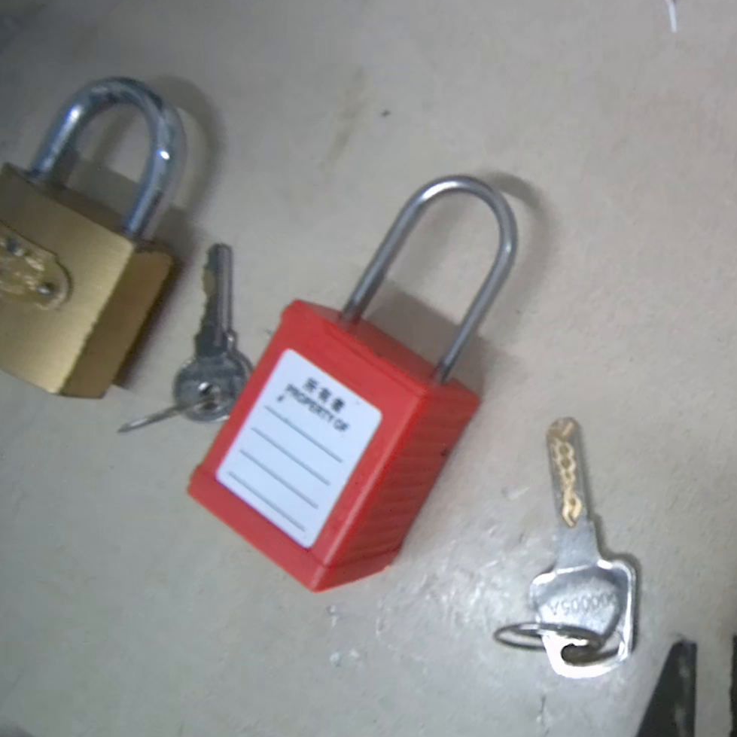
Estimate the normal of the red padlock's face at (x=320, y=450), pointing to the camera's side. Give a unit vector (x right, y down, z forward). [-0.64, -0.12, -0.76]
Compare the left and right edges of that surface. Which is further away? the left edge
